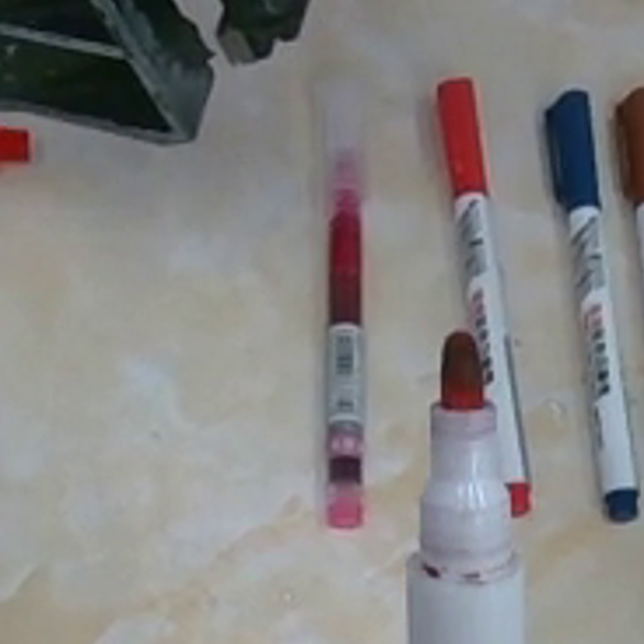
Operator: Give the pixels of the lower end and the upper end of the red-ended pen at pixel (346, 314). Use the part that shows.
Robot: (347, 526) and (344, 86)
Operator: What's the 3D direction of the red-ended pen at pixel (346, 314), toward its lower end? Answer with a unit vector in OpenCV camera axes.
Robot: (-0.01, 0.86, -0.52)
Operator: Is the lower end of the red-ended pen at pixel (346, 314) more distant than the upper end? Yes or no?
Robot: no
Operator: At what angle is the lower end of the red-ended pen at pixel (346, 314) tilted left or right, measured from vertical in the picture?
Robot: 0°
